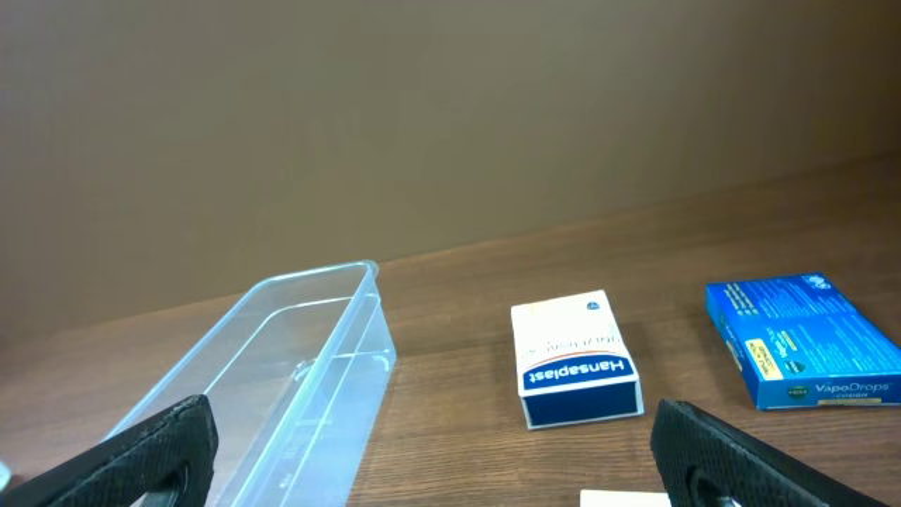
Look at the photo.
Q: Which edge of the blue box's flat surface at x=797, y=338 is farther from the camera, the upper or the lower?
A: The upper edge
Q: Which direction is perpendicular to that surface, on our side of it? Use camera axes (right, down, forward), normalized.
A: x=-0.26, y=-0.87, z=-0.42
